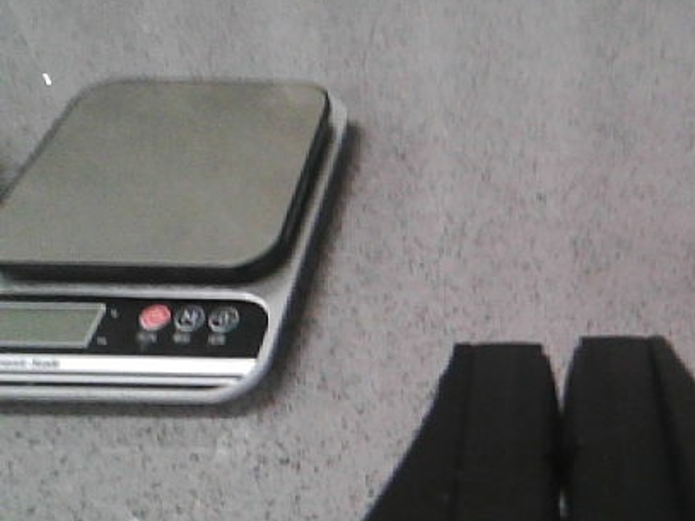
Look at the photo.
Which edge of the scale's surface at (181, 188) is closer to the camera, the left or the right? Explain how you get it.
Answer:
Normal (right, down, forward): (-0.13, -0.68, -0.72)
Result: Right.
